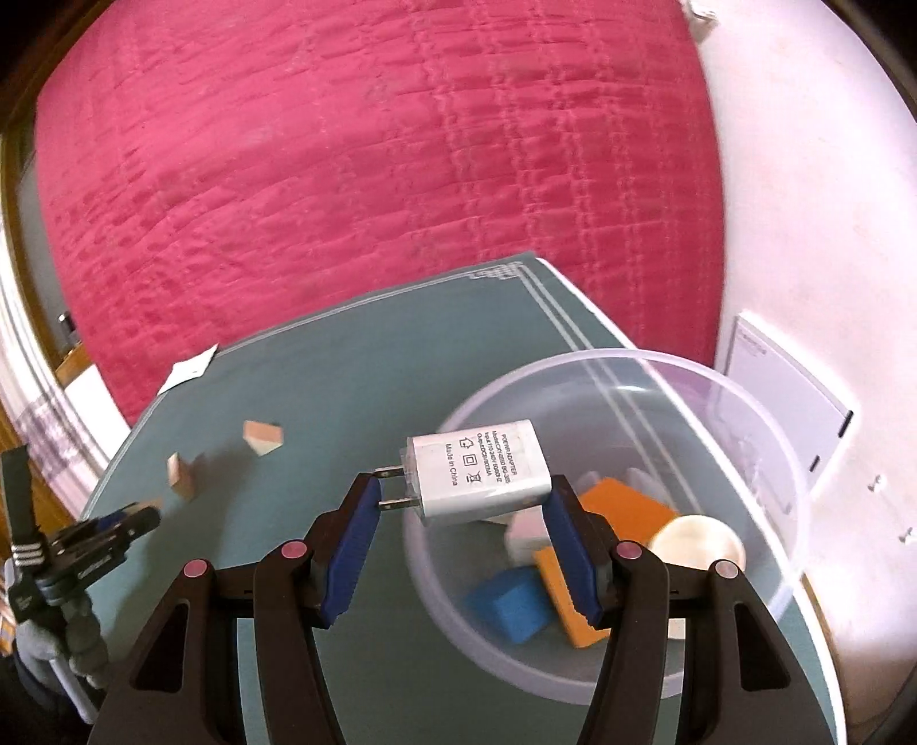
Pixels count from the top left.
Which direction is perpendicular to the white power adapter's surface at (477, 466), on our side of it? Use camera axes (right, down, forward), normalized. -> (0.03, -0.65, -0.76)
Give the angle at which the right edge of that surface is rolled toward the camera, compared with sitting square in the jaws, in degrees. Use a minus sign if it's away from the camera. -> -1
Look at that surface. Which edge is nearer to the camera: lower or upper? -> lower
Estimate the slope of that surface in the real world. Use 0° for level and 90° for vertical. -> 21°
